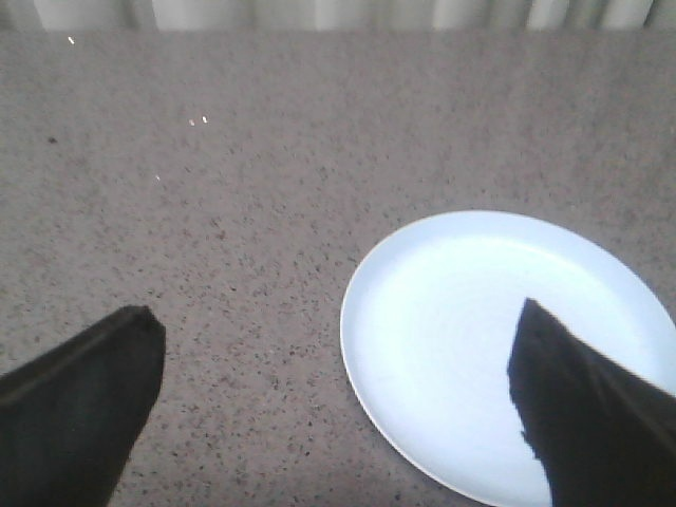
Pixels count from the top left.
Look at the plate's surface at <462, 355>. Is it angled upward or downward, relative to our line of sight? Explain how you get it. Normal (right, down, forward): (-0.02, -0.65, -0.76)
Result: up
